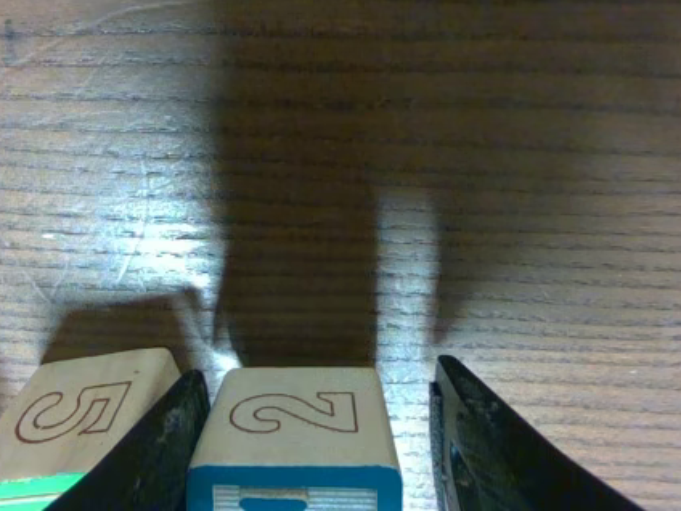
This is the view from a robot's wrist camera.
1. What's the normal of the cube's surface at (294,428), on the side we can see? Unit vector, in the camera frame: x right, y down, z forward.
x=-0.02, y=-0.95, z=-0.32
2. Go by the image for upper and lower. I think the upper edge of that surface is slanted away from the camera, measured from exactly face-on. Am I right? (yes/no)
Yes.
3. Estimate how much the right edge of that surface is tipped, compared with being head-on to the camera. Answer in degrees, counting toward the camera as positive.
4
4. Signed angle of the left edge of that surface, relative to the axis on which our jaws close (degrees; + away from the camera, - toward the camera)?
2
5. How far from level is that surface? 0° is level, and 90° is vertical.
81°.
